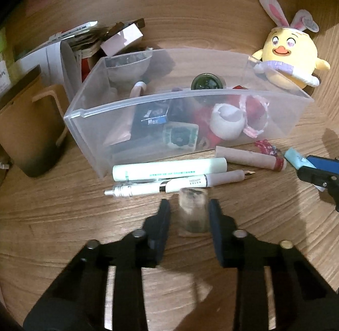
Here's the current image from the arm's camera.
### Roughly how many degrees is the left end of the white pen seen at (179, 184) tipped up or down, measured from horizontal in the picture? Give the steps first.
Ends: left (104, 193); right (254, 172)
Result: Down by 8 deg.

